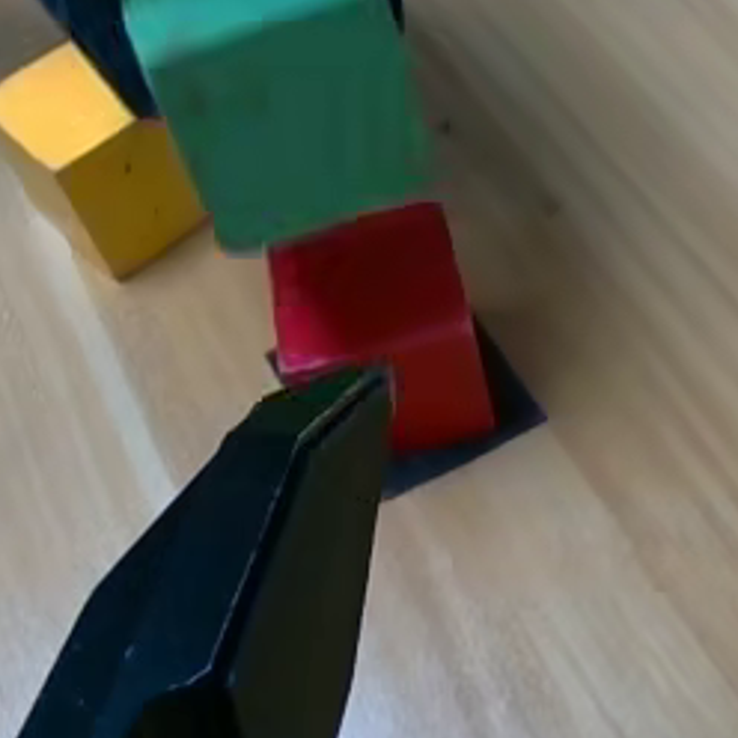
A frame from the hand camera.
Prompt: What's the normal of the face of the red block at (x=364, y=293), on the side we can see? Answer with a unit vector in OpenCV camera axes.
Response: [-0.20, -0.55, -0.81]

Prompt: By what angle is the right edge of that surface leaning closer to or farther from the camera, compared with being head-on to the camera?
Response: closer to the camera by 14°

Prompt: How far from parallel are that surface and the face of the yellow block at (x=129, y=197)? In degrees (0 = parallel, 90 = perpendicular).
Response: 83°

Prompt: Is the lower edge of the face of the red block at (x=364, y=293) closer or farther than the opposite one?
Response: closer

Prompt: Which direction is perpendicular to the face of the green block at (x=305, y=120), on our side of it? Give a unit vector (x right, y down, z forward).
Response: [0.23, 0.56, -0.80]

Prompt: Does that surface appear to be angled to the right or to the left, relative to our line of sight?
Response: to the right

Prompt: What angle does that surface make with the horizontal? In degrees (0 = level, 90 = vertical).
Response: 75°

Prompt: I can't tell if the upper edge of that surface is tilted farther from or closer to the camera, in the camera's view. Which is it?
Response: closer to the camera

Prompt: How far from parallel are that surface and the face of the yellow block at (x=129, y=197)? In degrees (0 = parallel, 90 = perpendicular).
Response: 24°

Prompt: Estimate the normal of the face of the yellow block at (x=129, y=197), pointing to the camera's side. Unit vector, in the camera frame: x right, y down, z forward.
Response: [0.60, 0.50, -0.62]

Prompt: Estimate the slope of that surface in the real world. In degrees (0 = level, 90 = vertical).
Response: 85°

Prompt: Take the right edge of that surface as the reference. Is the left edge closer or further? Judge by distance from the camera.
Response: closer

